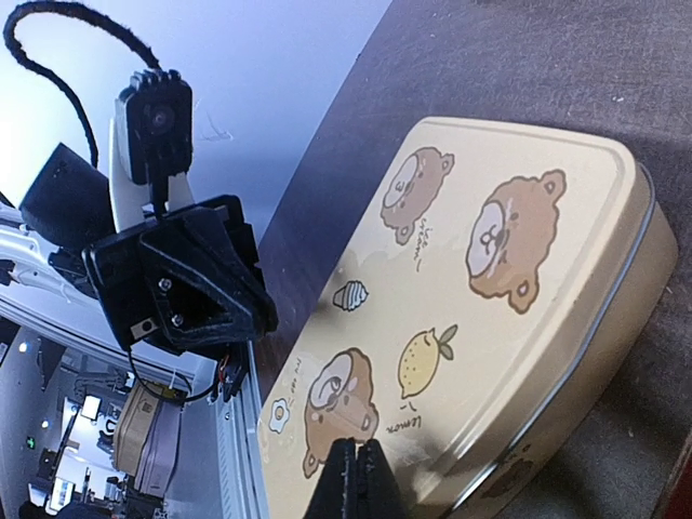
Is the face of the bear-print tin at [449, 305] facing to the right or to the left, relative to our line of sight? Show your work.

Normal (right, down, forward): [-0.84, -0.36, -0.40]
Result: Left

